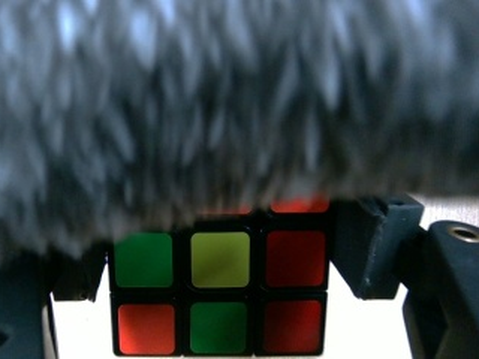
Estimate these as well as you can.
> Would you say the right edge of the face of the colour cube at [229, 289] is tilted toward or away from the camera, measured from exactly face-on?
Away from the camera
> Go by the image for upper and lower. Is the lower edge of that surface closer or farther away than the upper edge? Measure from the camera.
Farther away
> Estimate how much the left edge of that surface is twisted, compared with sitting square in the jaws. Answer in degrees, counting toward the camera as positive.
1
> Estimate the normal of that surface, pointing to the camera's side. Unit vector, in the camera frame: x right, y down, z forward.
x=0.17, y=0.17, z=-0.97
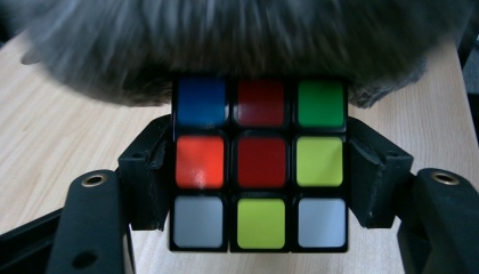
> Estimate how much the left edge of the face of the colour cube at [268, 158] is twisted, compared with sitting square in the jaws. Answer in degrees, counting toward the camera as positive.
-1
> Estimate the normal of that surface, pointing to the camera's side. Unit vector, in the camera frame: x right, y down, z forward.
x=-0.01, y=-0.08, z=-1.00
